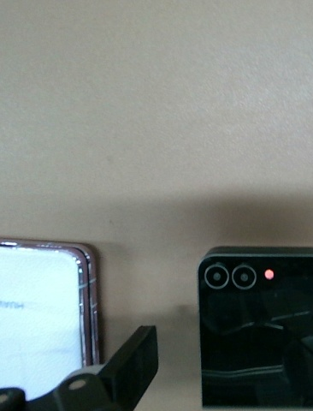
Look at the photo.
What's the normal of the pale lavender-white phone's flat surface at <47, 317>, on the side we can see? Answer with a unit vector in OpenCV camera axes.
[-0.38, 0.15, -0.91]
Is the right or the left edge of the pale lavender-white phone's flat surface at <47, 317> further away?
Left
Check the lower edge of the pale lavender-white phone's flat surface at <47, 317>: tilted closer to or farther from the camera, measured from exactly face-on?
Farther
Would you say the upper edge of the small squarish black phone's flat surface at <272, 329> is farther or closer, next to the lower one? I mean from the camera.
Closer
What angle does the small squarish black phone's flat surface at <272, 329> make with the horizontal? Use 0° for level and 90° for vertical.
2 deg
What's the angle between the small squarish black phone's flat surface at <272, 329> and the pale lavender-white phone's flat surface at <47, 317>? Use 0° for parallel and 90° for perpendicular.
4 deg
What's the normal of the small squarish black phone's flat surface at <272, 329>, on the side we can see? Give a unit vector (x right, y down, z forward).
[-0.34, 0.11, -0.94]
